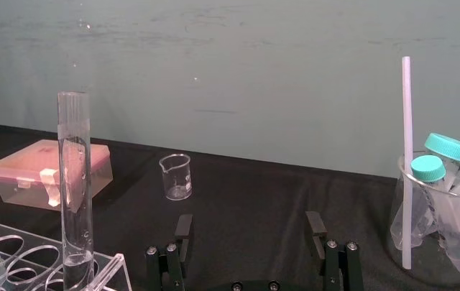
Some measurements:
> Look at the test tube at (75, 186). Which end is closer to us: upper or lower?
upper
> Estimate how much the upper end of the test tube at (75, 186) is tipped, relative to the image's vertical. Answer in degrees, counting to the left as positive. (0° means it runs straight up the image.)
2
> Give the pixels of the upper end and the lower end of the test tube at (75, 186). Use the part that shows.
(72, 92) and (78, 289)
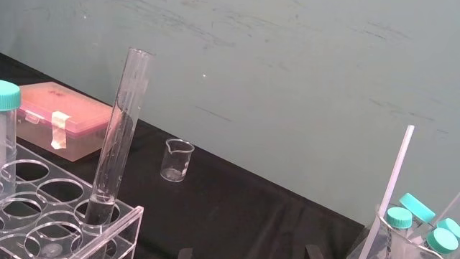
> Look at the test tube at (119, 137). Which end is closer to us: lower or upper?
upper
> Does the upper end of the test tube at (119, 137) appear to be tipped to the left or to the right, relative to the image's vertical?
right
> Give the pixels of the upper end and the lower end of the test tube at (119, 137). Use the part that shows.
(143, 50) and (94, 225)
